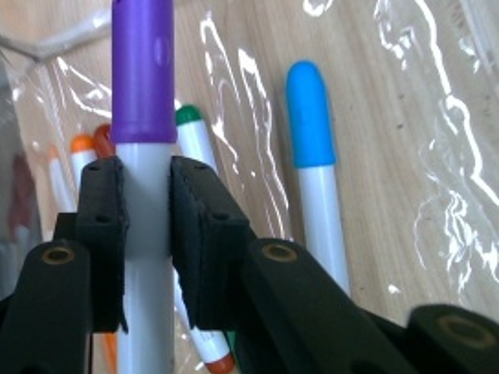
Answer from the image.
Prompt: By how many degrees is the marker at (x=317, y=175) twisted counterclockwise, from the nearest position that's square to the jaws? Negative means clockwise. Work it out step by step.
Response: Ends: upper (x=300, y=62); lower (x=334, y=293)
Axis, lower to upper (right, down, forward): [-0.12, -0.99, -0.06]
Fingers: [-0.32, -0.36, 0.88]
Result: 8

